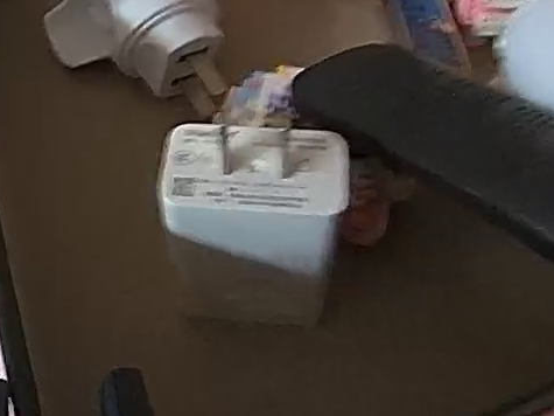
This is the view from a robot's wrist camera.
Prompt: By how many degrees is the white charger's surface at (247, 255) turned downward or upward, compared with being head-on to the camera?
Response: 53° down.

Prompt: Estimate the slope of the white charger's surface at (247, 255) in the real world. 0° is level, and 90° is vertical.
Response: 88°.

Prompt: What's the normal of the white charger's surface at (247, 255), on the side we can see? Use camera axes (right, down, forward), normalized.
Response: [-0.03, 0.76, -0.65]

